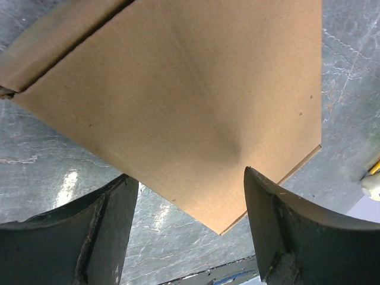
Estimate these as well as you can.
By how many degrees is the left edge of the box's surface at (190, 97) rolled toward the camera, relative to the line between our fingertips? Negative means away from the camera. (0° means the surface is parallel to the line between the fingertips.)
30

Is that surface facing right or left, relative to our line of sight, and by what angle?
33° right

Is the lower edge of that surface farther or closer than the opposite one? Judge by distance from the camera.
farther

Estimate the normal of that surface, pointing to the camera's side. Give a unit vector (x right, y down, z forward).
[0.49, 0.56, -0.67]

